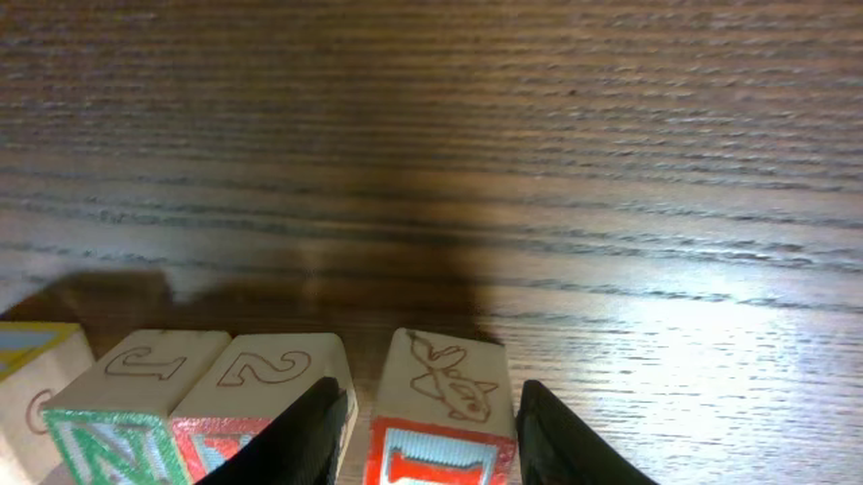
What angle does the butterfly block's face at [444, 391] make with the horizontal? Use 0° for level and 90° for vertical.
89°

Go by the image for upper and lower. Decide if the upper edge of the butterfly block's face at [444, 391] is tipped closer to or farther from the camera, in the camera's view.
farther

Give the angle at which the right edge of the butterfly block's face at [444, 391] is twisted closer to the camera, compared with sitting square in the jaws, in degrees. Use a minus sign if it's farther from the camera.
-5

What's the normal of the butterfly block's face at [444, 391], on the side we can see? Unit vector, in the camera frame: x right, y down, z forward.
(0.09, -0.92, -0.38)

